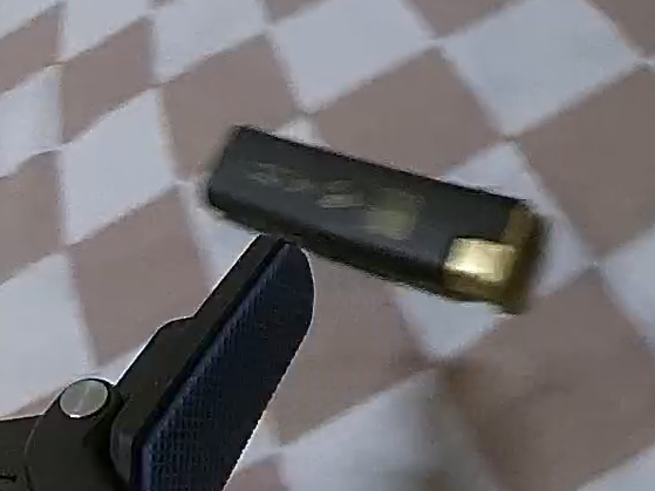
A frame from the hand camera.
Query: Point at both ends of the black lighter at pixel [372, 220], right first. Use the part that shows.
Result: [539, 268] and [210, 162]
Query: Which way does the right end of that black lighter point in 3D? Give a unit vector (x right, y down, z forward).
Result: x=0.81, y=0.27, z=-0.52
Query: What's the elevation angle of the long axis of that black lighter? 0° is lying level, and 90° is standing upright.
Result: 0°.
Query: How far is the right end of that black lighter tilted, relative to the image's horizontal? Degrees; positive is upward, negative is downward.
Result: -18
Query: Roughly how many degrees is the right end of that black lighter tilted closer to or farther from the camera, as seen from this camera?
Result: 30° closer to the camera.
